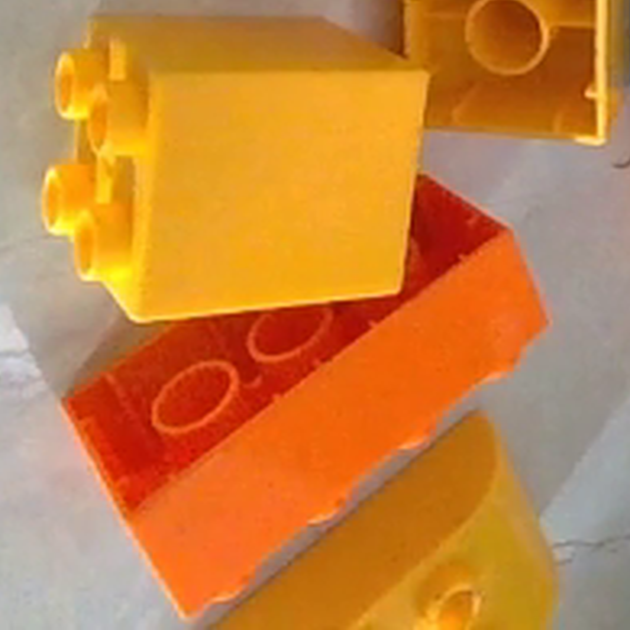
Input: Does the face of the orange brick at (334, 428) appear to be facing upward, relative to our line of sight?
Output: No
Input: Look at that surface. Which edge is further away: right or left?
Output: Right
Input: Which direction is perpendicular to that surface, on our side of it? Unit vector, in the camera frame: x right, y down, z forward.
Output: x=0.45, y=0.42, z=-0.79
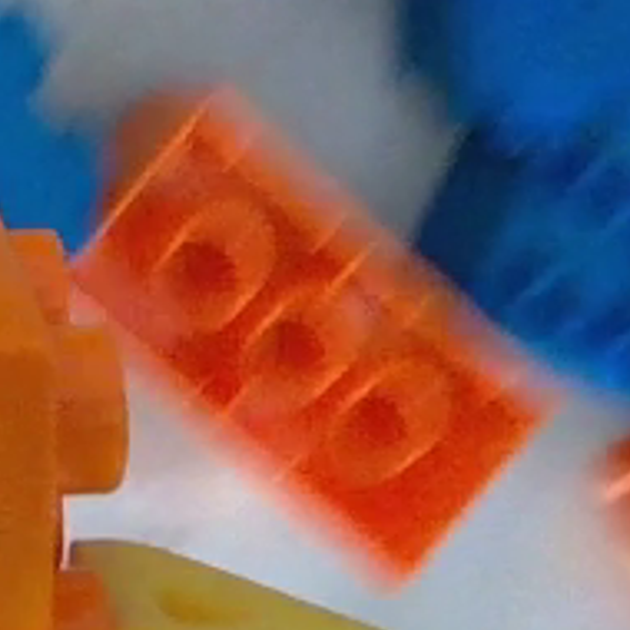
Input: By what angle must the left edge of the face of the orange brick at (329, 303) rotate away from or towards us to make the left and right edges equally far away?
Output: Turn it away from us by 27 deg
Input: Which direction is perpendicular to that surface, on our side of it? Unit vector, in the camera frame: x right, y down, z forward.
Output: x=0.44, y=0.18, z=-0.88
